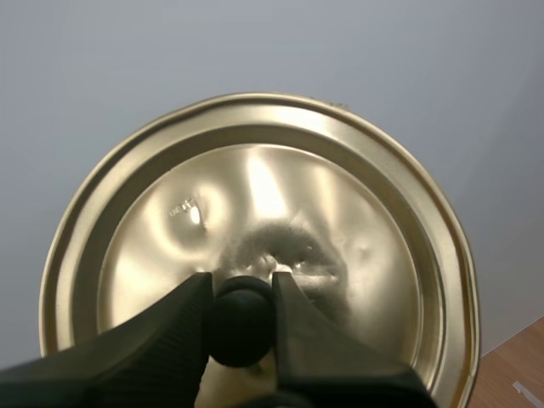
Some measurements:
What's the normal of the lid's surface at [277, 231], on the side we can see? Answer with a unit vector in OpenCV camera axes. x=-0.10, y=-0.05, z=-0.99
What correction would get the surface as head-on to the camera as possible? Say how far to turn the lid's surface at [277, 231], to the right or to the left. turn it right by 5°
